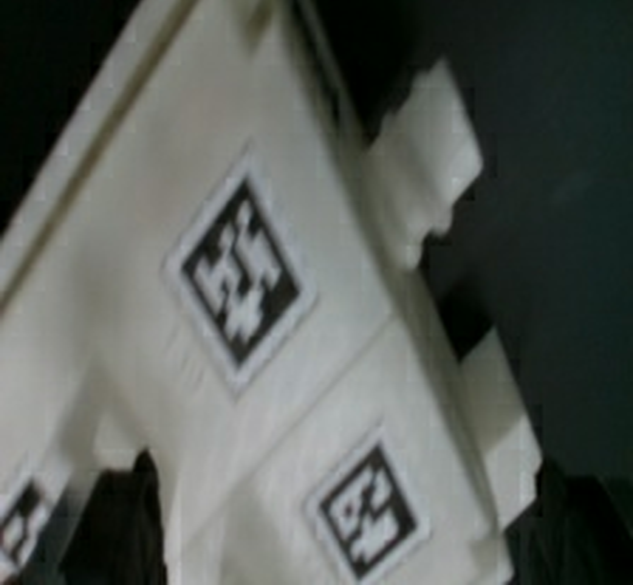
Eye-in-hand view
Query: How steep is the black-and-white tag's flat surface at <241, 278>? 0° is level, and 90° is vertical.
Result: 1°
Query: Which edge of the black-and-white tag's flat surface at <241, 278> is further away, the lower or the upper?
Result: the lower edge
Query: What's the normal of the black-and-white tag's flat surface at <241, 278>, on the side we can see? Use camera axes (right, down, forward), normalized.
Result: x=0.01, y=0.49, z=-0.87
